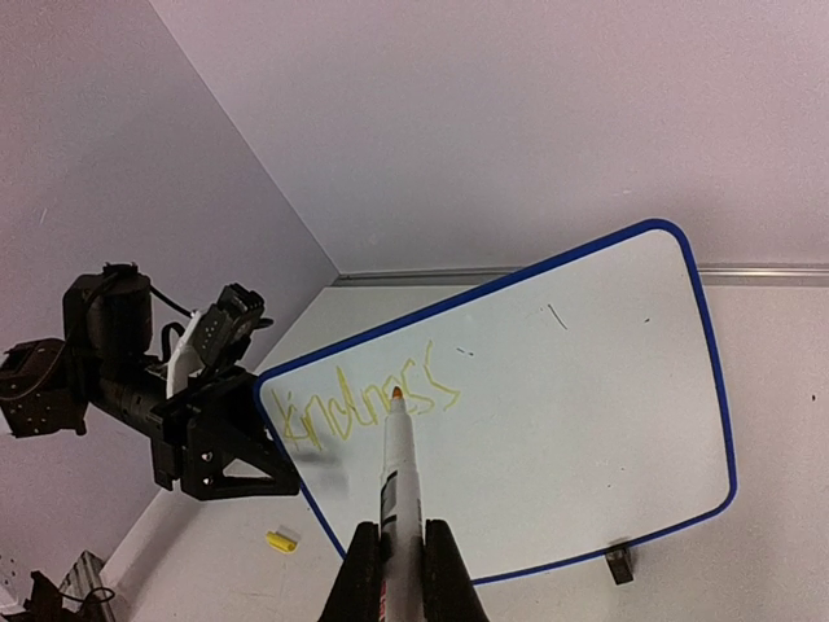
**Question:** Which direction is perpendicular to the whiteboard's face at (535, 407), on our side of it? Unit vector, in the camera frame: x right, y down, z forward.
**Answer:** (-0.26, 0.24, -0.94)

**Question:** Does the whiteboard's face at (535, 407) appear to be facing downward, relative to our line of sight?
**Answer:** Yes.

